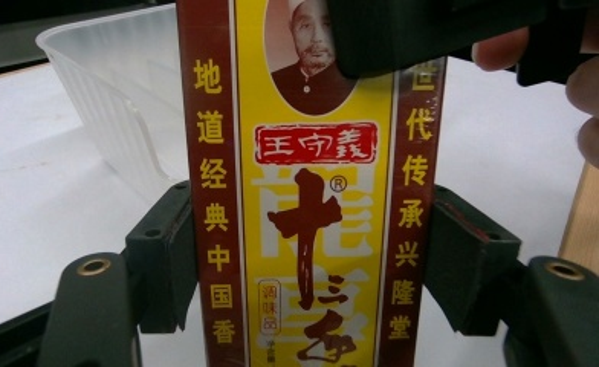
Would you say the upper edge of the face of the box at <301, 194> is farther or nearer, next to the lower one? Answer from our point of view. nearer
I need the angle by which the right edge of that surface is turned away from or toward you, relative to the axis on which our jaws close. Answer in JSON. {"direction": "none", "degrees": 0}
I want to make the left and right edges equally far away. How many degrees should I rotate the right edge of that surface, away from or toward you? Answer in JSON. {"turn": "toward", "degrees": 5}
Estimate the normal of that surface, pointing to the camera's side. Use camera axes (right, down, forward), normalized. [0.07, 0.21, -0.98]
